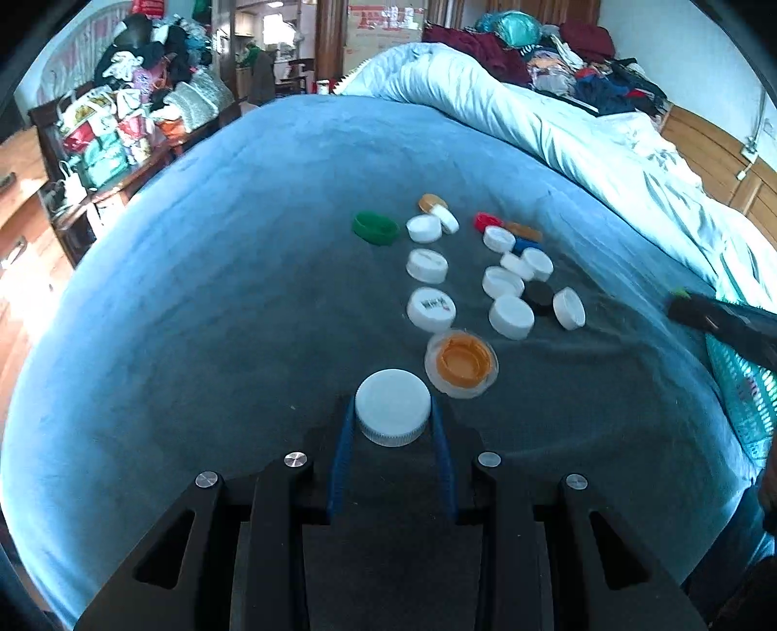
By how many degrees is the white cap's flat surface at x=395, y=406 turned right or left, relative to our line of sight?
2° right

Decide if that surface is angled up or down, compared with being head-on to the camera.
up

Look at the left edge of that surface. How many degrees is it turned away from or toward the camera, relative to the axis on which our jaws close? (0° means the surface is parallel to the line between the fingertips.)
0°

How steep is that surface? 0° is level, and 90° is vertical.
5°

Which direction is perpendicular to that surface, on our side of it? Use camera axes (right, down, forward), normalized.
[0.01, -0.66, -0.75]

